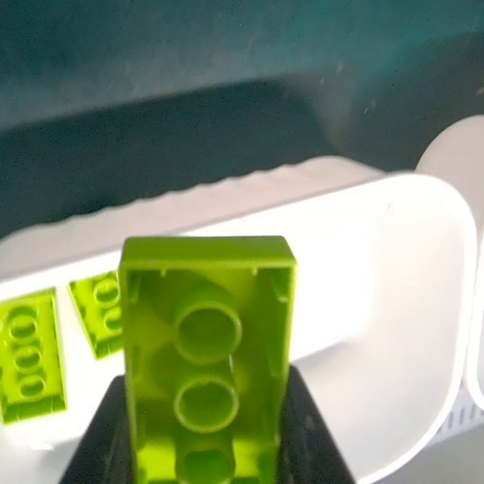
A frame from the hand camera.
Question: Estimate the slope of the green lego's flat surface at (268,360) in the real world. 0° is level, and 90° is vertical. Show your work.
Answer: Normal (right, down, forward): x=0.13, y=0.42, z=-0.90
Up: x=0.36, y=0.48, z=-0.80
Result: 14 degrees

